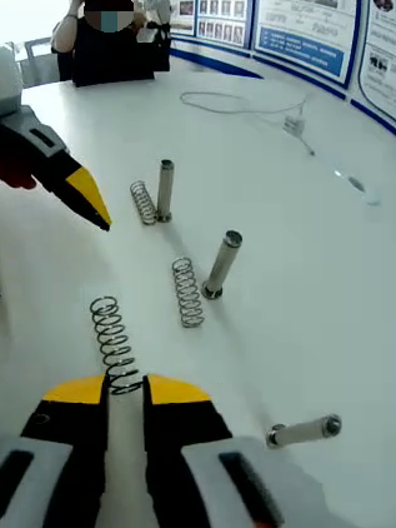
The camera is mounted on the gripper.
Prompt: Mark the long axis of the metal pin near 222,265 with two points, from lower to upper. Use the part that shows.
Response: 208,298 and 235,231

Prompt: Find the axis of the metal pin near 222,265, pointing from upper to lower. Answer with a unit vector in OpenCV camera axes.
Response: x=-0.18, y=0.62, z=0.77

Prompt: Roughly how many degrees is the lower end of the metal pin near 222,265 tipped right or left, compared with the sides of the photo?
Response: Left by 22°.

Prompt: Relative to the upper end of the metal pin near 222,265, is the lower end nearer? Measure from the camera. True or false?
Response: False.

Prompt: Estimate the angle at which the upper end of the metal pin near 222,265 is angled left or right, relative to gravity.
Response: Left by 1°.

